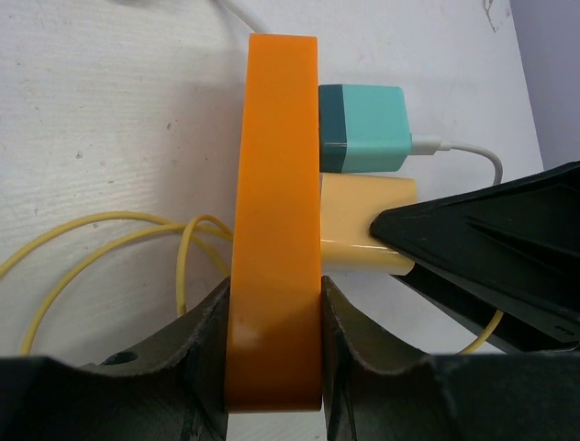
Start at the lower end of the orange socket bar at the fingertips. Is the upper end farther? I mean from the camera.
yes
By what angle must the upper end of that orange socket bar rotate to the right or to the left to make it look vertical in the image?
turn it to the left by 1 degree
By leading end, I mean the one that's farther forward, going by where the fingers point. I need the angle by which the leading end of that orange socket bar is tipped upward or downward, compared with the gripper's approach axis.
upward by 23 degrees
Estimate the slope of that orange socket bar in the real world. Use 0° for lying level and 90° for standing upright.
9 degrees
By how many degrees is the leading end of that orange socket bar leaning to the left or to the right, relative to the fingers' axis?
0 degrees
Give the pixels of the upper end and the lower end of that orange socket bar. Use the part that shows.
(281,35) and (273,411)
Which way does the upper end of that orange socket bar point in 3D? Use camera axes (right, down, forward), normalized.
[0.01, -0.94, 0.34]
